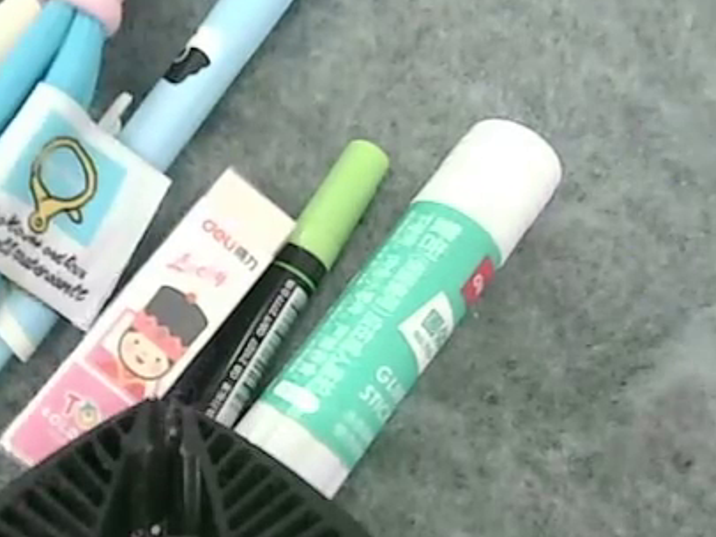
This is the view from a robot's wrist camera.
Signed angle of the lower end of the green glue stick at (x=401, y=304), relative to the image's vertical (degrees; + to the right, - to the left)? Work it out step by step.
Ends: lower (x=284, y=468); upper (x=528, y=129)
Result: -36
